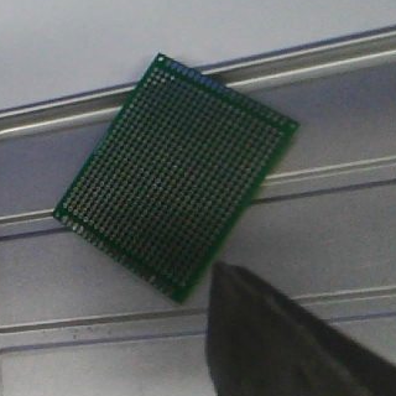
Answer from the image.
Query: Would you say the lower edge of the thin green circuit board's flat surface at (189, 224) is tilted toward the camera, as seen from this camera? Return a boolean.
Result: true
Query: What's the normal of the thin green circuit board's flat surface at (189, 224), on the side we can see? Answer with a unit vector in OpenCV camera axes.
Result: [-0.01, -0.20, -0.98]
